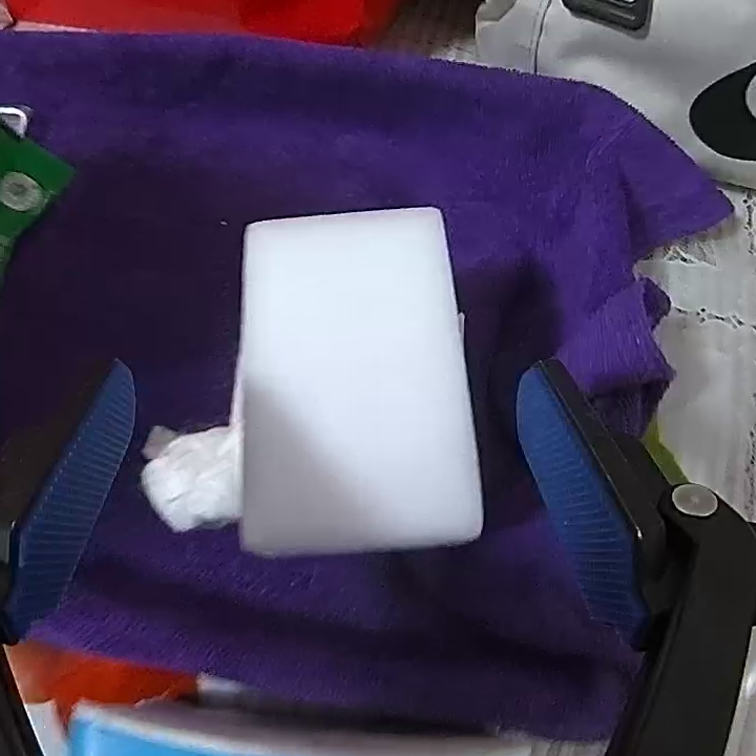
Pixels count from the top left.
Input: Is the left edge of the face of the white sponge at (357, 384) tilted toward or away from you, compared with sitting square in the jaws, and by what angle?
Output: Away by 7°
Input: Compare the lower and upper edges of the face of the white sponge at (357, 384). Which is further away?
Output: Upper
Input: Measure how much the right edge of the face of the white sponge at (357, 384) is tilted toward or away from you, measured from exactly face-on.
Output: Toward by 4°
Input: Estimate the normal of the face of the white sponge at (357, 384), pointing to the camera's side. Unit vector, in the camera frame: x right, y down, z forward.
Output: [-0.05, -0.32, -0.95]
